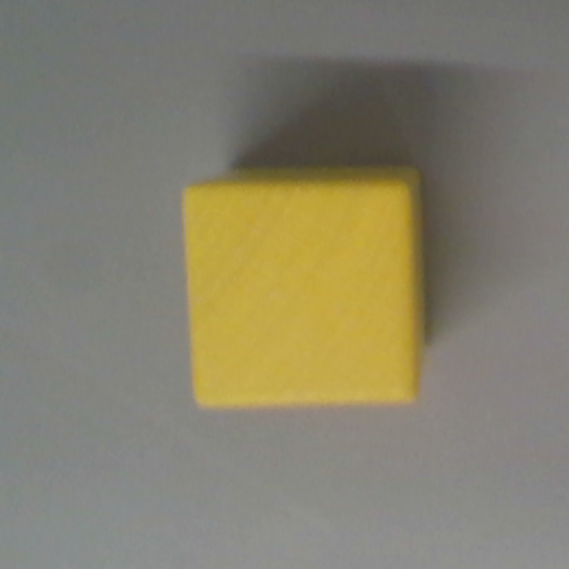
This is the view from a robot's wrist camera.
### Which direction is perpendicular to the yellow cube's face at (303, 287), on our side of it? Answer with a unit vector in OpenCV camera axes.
x=-0.13, y=0.14, z=-0.98

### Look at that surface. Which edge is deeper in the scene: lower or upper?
lower

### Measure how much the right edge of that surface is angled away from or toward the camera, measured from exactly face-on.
7° toward

